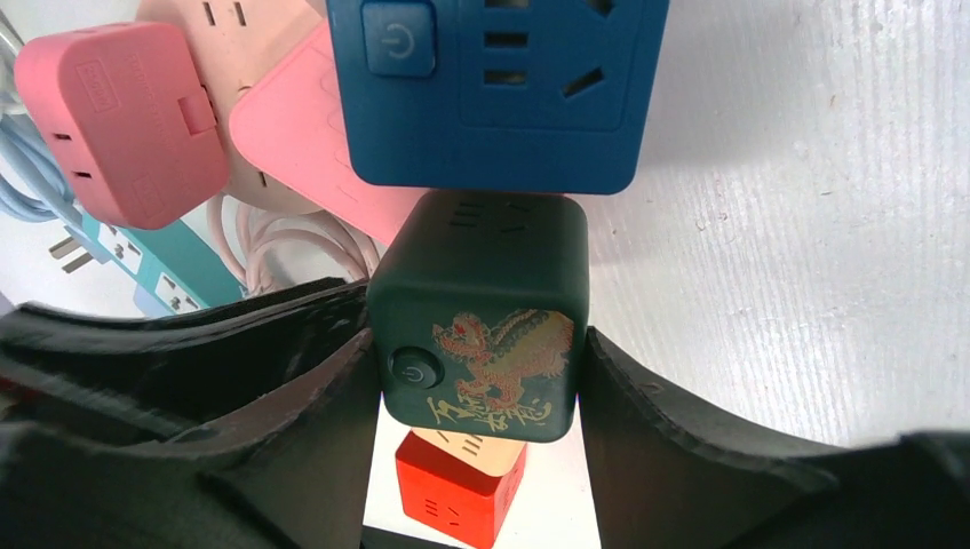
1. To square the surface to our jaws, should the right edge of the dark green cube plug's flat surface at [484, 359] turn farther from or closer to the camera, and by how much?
Turn it 7 deg farther from the camera.
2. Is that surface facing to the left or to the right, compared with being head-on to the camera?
To the left.
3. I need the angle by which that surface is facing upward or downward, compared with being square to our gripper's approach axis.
20 deg upward.
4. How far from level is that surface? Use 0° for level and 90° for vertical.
18 deg.
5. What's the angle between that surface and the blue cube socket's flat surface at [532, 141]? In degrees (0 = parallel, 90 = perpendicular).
6 deg.
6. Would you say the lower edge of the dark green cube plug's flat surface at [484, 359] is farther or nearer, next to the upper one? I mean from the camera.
Farther.
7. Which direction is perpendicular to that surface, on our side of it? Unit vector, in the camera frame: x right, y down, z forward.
x=-0.13, y=0.50, z=-0.86
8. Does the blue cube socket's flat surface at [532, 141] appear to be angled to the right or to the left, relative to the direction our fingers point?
To the left.
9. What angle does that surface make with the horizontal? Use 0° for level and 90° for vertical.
17 deg.
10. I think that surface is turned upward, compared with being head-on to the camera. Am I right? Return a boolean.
False
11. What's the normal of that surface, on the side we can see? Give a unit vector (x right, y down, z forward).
x=-0.19, y=0.42, z=-0.89
